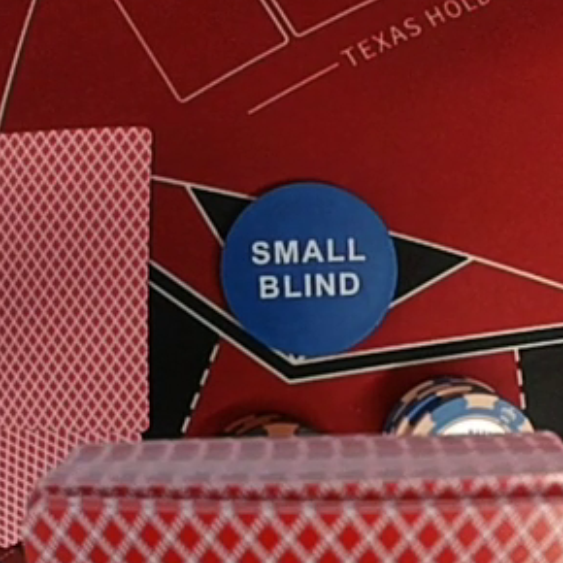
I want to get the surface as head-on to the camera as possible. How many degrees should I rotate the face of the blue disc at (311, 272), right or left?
turn it left by 3°

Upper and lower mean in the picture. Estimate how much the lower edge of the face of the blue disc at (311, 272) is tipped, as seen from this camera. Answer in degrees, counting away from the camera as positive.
2

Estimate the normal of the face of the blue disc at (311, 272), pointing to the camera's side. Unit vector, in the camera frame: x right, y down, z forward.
(0.02, 0.05, -1.00)

